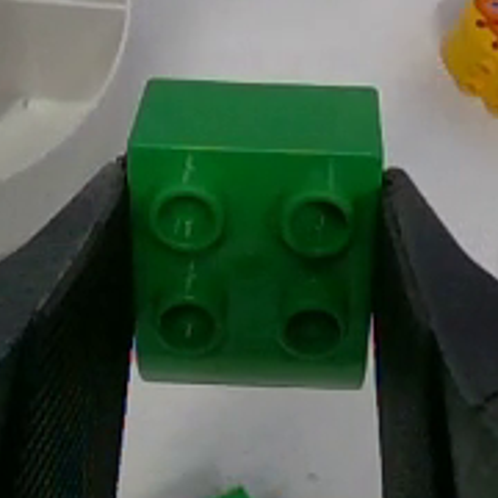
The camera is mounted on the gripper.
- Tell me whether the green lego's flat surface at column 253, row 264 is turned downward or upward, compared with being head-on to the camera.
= Downward
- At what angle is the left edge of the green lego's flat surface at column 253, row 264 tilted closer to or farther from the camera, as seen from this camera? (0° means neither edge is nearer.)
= Farther from the camera by 4 degrees
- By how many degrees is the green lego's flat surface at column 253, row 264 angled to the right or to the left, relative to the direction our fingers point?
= 0 degrees
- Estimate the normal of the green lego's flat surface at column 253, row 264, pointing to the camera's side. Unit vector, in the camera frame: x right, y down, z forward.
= x=-0.06, y=0.49, z=-0.87
